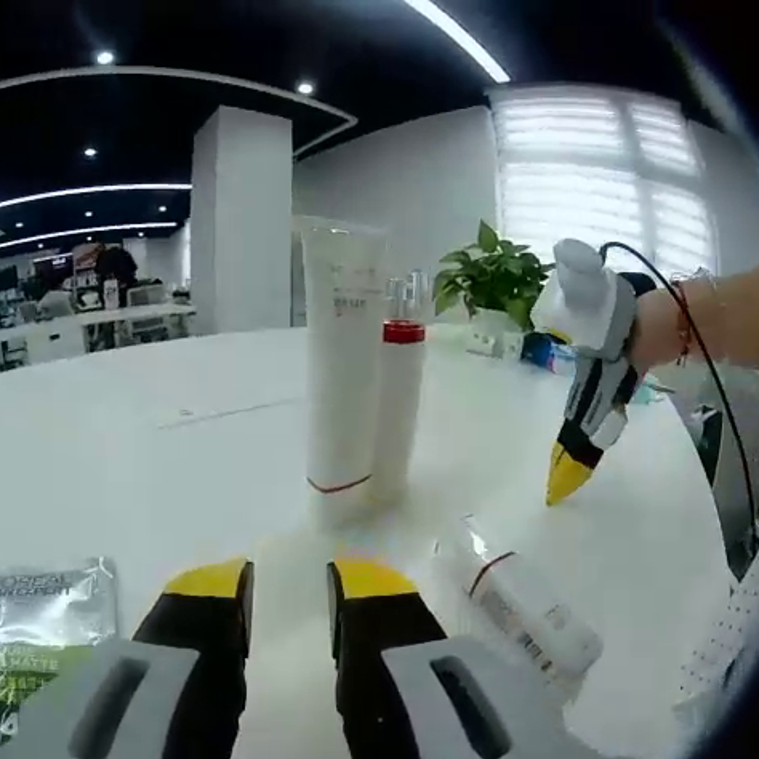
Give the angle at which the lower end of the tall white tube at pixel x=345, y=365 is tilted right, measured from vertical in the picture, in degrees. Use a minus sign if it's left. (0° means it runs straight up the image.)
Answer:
-1
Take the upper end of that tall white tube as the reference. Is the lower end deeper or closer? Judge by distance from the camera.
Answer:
deeper
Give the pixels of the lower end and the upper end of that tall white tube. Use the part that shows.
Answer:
x=338, y=515 and x=345, y=217
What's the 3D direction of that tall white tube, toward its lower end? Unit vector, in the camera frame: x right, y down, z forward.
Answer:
[-0.06, 0.96, 0.26]
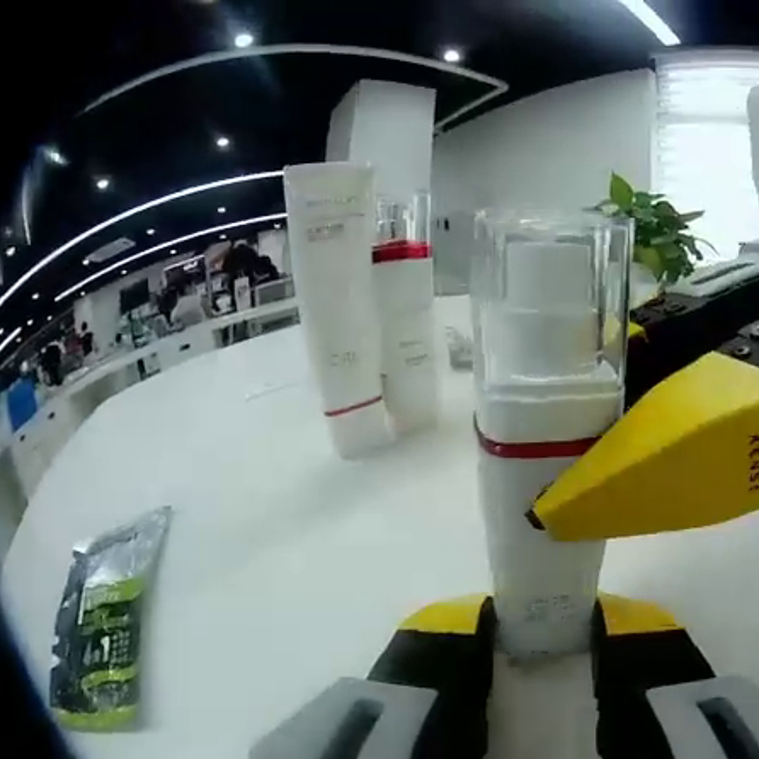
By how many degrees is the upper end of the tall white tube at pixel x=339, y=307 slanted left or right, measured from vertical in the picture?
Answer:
left by 7°
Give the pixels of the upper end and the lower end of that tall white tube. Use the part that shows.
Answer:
x=332, y=158 and x=367, y=454
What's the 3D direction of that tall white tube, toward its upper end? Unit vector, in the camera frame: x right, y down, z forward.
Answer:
[-0.18, -0.94, -0.28]
